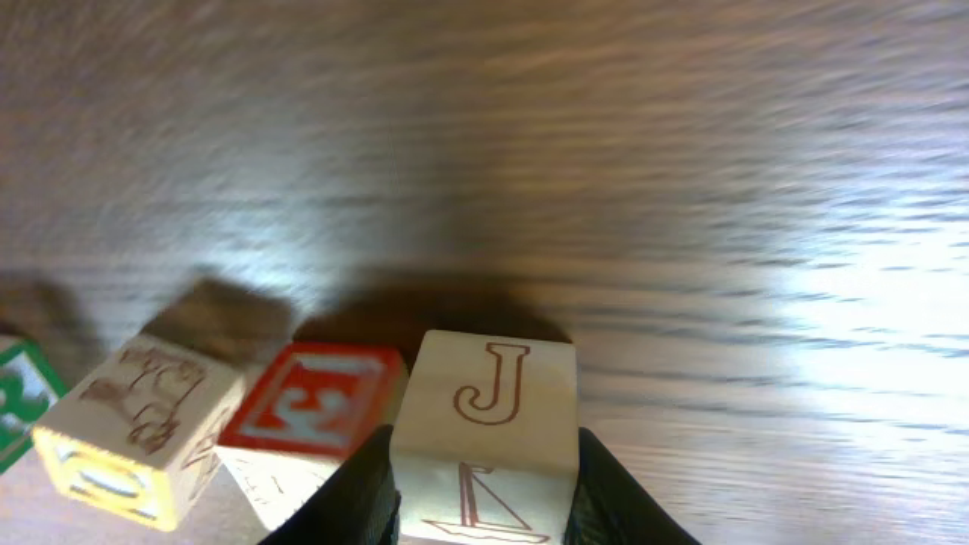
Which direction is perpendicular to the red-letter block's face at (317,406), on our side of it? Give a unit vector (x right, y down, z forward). (-0.08, -0.78, -0.62)
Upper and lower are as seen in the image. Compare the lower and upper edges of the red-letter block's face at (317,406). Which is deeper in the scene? Upper
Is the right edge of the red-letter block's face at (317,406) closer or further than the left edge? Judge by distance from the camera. Closer
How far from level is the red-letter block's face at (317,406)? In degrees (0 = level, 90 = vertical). 86°
